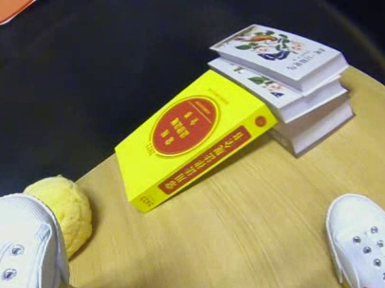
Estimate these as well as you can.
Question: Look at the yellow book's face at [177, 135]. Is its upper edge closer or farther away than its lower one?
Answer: farther away

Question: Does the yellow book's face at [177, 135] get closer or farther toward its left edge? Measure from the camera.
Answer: farther

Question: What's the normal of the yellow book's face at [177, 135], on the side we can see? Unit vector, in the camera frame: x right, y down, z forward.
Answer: x=-0.56, y=-0.59, z=-0.58

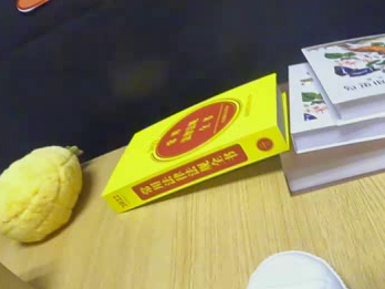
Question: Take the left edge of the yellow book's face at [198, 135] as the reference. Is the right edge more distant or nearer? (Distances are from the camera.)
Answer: nearer

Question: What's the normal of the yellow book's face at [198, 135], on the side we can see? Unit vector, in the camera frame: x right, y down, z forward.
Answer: x=-0.54, y=-0.74, z=-0.41

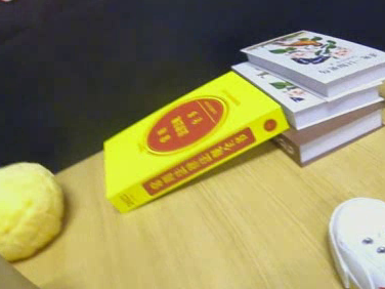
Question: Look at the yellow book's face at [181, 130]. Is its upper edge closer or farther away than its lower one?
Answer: farther away

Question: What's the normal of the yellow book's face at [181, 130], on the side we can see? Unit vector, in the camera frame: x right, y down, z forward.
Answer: x=-0.45, y=-0.71, z=-0.55

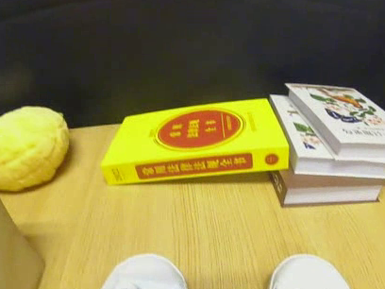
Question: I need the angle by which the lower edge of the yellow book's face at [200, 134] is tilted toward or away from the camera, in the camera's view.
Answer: toward by 60 degrees

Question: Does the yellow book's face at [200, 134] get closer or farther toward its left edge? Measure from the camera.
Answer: farther

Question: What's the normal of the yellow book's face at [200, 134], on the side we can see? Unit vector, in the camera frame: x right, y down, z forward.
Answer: x=-0.19, y=-0.83, z=-0.52

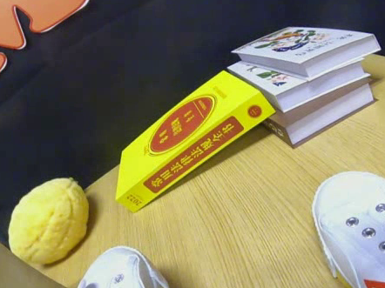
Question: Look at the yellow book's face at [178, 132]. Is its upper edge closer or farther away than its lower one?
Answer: farther away

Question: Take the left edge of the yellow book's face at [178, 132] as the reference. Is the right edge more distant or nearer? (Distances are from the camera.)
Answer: nearer

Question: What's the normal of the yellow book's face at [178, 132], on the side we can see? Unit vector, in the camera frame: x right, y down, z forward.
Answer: x=-0.64, y=-0.63, z=-0.43

